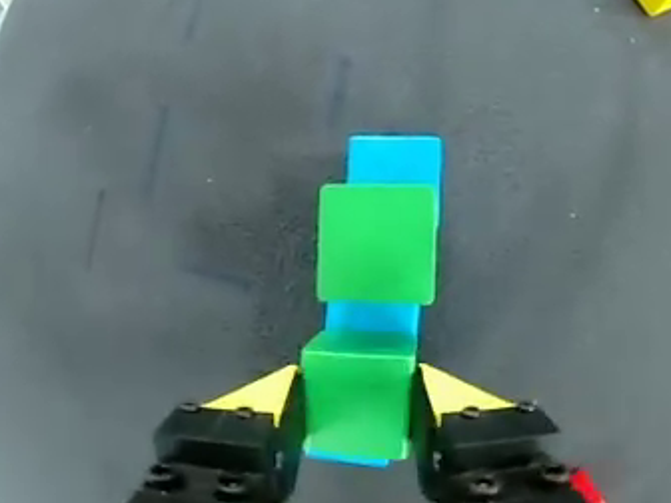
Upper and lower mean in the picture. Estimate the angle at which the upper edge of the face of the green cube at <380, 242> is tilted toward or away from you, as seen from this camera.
3° toward

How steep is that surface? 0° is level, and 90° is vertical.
3°

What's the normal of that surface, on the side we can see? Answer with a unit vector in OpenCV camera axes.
(-0.21, 0.07, -0.98)

